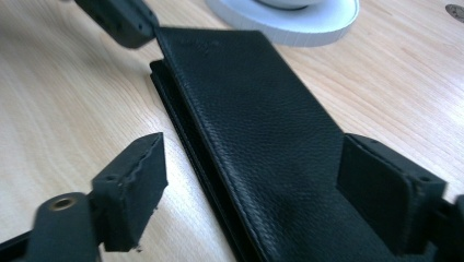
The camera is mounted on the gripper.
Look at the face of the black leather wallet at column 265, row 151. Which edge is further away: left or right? Right
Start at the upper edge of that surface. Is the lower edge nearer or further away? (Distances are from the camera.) Nearer
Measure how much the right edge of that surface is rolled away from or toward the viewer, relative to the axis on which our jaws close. Away by 13 degrees
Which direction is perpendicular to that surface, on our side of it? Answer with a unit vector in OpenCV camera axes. [0.24, -0.52, -0.82]
